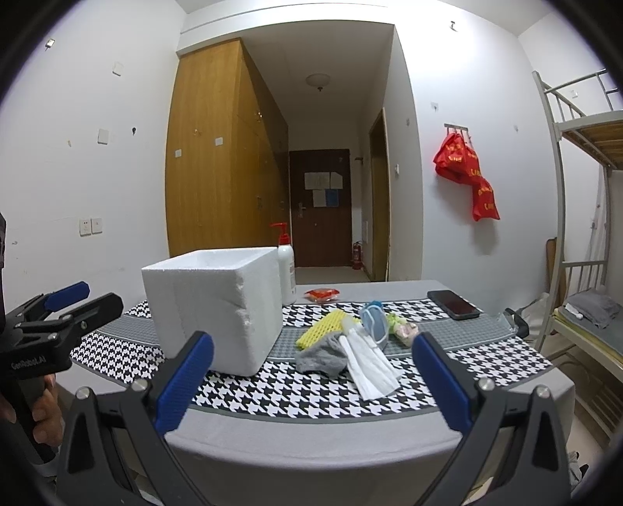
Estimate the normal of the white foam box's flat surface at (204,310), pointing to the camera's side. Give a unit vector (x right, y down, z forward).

(-0.12, 0.17, -0.98)

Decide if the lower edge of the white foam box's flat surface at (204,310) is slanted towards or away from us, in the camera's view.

Away

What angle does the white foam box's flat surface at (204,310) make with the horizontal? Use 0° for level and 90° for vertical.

90°

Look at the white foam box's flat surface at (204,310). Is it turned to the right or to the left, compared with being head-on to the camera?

Left

